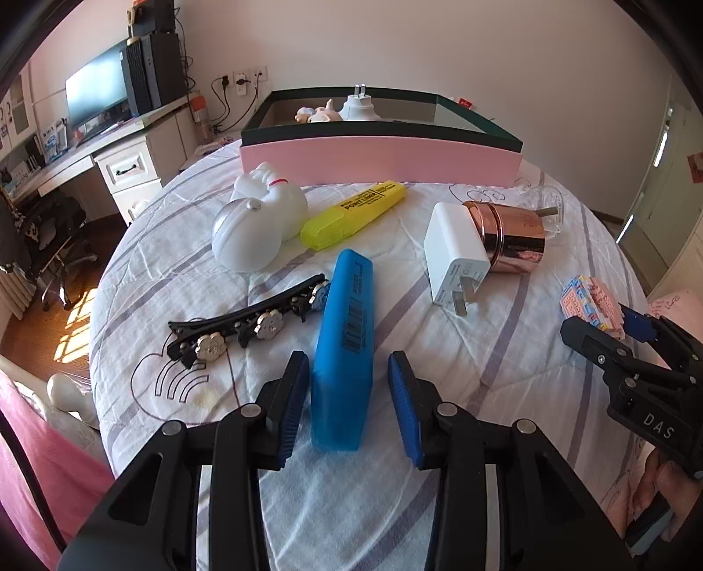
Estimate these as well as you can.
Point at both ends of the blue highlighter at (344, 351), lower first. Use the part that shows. (336, 451) and (353, 249)
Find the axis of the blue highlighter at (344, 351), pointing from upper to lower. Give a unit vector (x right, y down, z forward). x=-0.06, y=0.75, z=-0.66
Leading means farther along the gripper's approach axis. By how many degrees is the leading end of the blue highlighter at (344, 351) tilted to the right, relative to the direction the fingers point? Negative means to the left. 5
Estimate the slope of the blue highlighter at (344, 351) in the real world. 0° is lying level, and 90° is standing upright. 0 deg.
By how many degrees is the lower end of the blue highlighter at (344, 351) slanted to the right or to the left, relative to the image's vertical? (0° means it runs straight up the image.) Left by 5 deg.
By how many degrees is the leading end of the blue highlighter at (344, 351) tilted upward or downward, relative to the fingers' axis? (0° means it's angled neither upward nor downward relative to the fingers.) Up by 35 deg.
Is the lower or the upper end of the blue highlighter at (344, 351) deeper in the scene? Upper.
